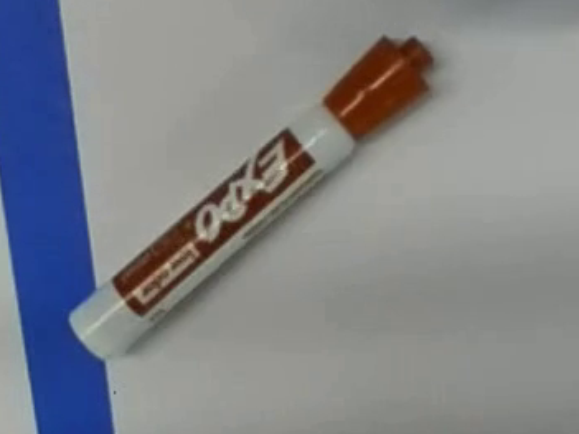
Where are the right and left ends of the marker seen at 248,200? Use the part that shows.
425,48 and 83,343

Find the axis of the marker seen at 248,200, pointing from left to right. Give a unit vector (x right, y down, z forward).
(0.76, -0.64, -0.08)

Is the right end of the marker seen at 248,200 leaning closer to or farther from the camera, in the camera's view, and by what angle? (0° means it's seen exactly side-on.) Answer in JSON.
{"direction": "closer", "degrees": 6}

